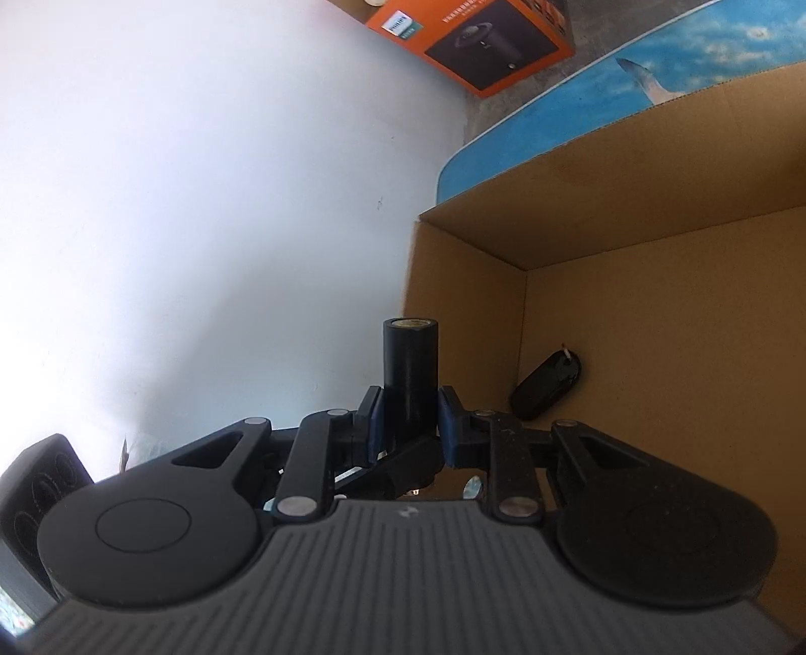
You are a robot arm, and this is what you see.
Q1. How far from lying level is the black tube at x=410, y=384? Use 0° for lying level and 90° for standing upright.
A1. 16°

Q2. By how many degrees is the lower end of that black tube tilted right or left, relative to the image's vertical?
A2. 3° left

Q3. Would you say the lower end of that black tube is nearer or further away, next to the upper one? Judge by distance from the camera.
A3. further away

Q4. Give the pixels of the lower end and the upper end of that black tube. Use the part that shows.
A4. x=408, y=449 and x=413, y=318

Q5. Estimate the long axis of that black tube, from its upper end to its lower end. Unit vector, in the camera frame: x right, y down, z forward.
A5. (-0.04, 0.99, 0.13)

